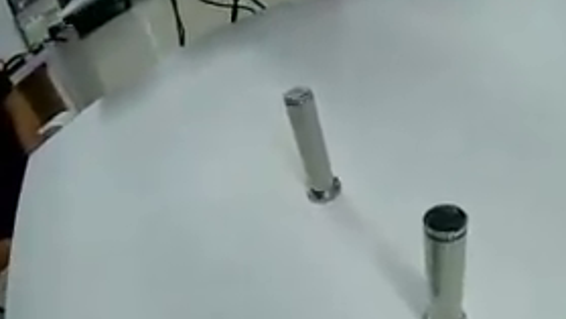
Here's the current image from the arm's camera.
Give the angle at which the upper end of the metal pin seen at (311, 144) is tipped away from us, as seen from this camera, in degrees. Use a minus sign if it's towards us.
-36
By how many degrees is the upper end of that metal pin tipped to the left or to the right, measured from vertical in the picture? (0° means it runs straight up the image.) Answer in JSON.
{"direction": "left", "degrees": 15}
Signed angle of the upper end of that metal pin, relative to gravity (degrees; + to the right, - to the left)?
1
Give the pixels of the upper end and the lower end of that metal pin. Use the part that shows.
(296, 87) and (326, 201)
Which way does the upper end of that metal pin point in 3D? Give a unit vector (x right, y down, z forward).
(-0.27, -0.77, -0.58)
